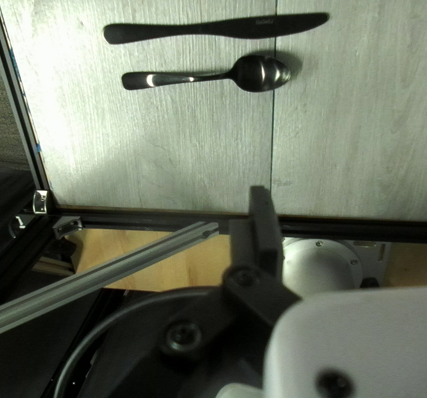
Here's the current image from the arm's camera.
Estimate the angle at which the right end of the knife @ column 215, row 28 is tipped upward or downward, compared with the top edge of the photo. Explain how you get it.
Ends: right column 328, row 23; left column 103, row 33
Result: 3° upward
